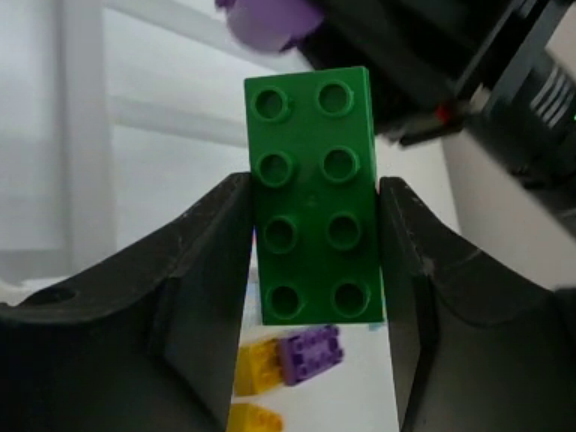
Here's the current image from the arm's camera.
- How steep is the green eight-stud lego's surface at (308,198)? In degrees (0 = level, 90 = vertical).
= 68°
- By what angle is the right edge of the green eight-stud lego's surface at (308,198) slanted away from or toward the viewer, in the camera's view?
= Toward by 10°
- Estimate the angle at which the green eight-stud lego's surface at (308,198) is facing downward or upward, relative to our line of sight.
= Down by 4°
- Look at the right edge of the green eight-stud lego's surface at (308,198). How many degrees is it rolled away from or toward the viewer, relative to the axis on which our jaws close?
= Toward by 6°
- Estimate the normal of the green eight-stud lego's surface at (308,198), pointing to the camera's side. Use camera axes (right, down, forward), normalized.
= [-0.21, 0.09, -0.97]
